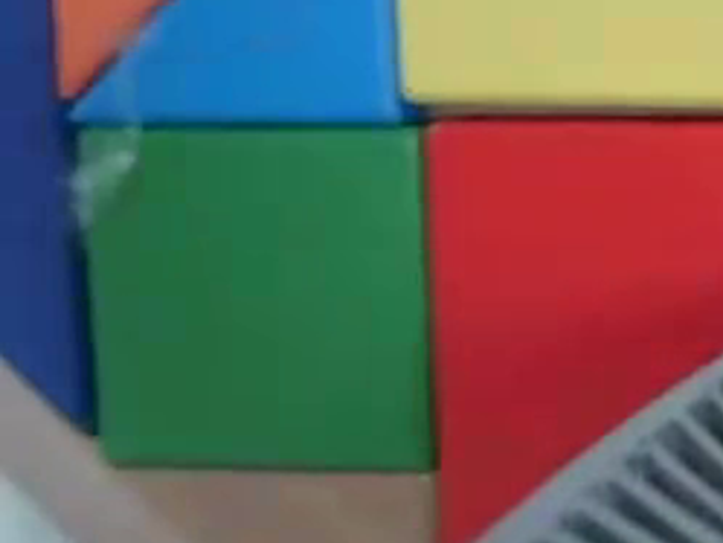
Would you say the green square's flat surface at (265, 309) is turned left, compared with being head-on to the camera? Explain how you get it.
Normal (right, down, forward): x=-0.46, y=0.22, z=-0.86
Result: Yes
